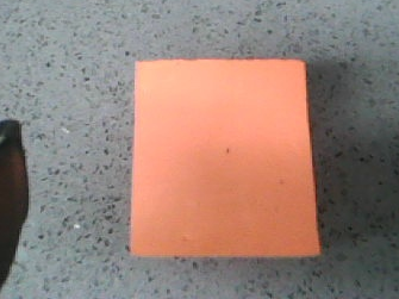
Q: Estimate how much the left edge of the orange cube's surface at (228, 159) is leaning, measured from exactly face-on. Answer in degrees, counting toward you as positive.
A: 3
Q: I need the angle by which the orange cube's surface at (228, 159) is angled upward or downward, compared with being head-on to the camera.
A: 10° up
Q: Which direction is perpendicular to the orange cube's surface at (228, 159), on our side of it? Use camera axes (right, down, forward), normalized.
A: x=0.01, y=-0.19, z=-0.98
